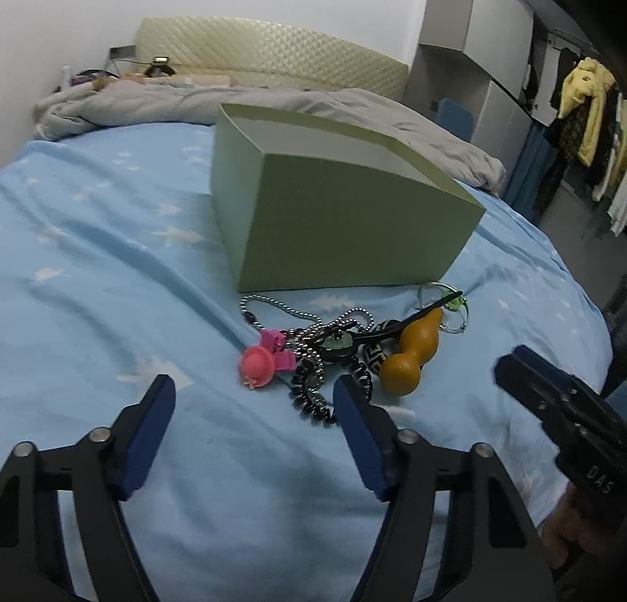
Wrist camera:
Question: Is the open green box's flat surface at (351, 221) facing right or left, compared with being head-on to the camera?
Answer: right

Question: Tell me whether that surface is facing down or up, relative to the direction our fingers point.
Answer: down

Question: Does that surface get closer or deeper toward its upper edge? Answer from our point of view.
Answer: closer

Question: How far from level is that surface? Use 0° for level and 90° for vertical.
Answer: 89°

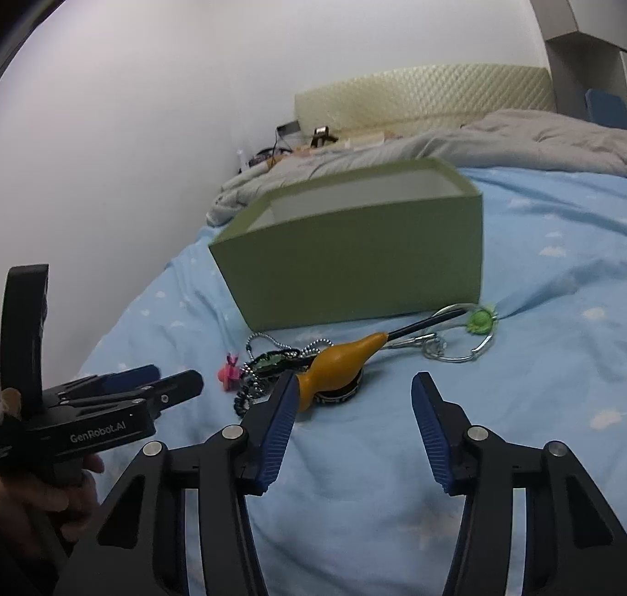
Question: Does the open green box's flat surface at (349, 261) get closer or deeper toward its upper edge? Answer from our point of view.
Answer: closer

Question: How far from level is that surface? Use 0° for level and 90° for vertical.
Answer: 88°

